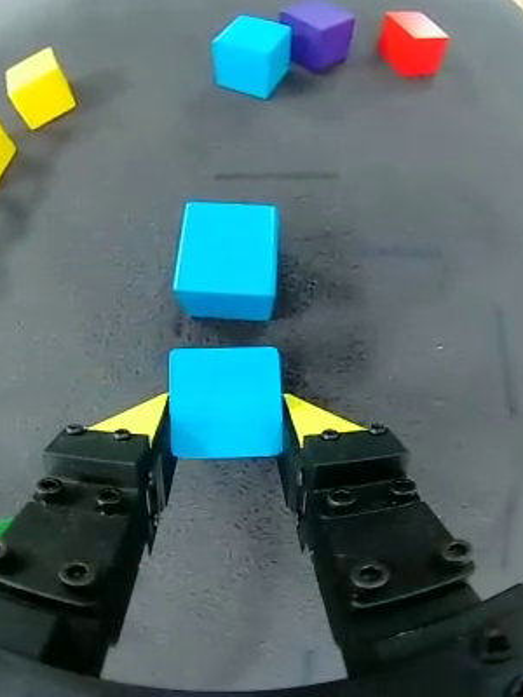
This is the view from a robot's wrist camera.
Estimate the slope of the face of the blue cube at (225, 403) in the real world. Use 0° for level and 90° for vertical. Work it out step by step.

Normal (right, down, forward): (0.08, -0.20, -0.98)
Up: (0.02, -0.17, -0.99)
Result: 4°.

